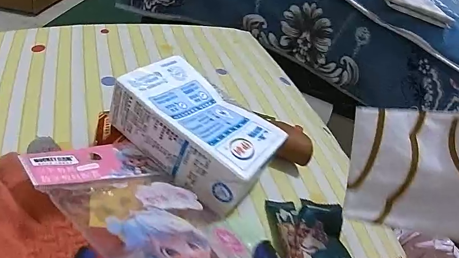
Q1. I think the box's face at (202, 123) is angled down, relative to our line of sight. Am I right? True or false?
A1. false

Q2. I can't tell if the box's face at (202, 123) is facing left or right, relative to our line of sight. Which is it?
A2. right

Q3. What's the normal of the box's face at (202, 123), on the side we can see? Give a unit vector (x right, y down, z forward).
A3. x=0.46, y=-0.70, z=-0.55

